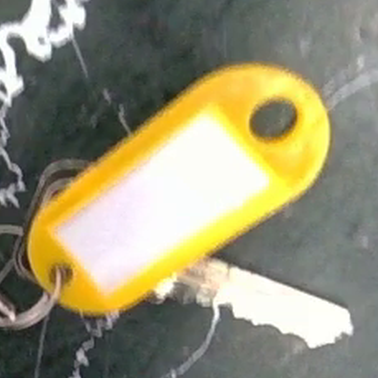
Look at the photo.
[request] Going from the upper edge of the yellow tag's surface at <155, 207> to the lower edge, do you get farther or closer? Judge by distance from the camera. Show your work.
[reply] Normal (right, down, forward): x=0.00, y=0.25, z=-0.97
Result: Farther
